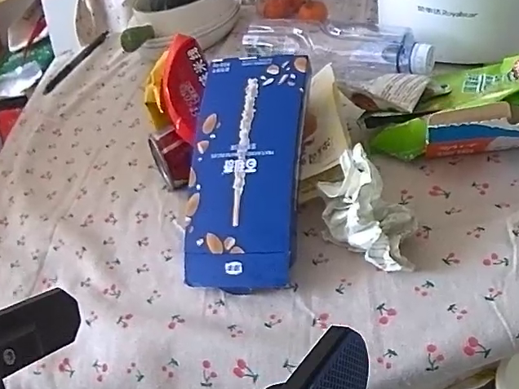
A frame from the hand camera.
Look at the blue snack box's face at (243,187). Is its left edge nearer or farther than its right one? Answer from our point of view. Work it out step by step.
Normal (right, down, forward): (-0.36, -0.31, -0.88)
Result: farther

